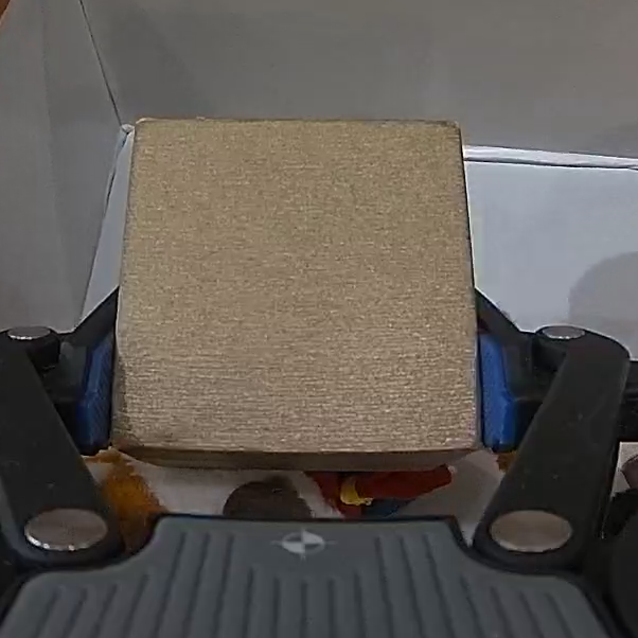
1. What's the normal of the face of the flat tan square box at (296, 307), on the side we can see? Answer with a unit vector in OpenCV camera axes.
[0.00, -0.28, -0.96]
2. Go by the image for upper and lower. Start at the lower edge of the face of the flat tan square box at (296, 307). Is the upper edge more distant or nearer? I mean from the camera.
More distant
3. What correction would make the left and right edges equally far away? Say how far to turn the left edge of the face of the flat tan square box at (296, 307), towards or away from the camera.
Turn it towards the camera by 1°
